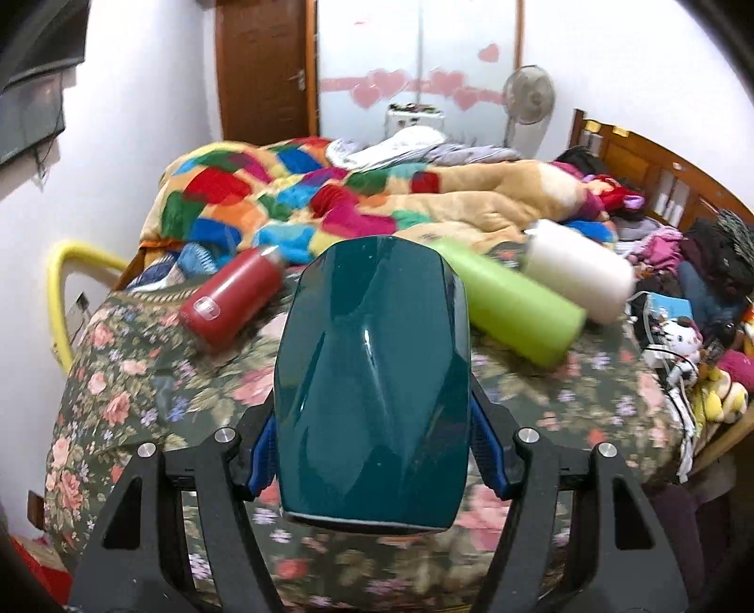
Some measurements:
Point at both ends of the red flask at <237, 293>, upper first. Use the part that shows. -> <281, 251> and <195, 338>
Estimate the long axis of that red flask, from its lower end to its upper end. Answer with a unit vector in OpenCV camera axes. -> (0.41, -0.66, 0.63)
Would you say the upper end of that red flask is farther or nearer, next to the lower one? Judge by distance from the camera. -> farther
